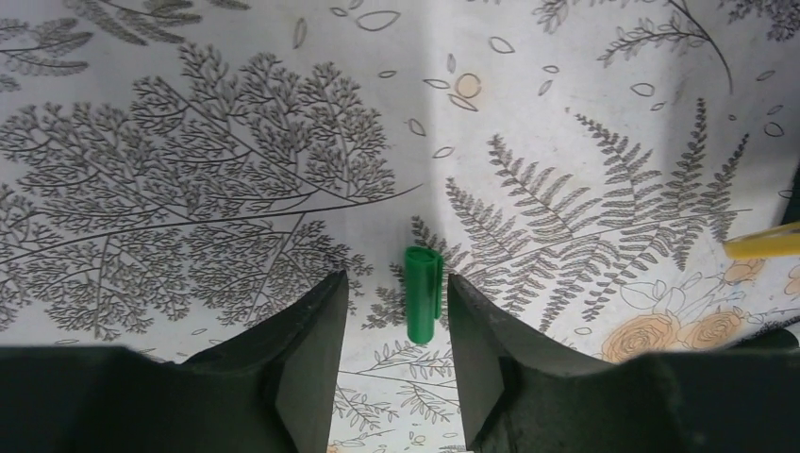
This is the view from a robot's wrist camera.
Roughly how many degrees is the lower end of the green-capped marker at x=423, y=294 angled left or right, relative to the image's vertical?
Left by 4°
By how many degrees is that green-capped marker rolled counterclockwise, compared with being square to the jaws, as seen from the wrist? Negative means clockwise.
-2
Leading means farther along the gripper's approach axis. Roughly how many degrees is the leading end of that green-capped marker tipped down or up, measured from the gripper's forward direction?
Up by 70°
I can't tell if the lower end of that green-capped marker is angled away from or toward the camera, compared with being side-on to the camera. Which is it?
Away
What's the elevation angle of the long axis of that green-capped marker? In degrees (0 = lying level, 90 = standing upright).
2°
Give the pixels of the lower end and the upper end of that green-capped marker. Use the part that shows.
x=419, y=344 and x=426, y=247
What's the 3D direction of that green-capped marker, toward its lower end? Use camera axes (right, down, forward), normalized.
x=-0.03, y=0.87, z=0.48
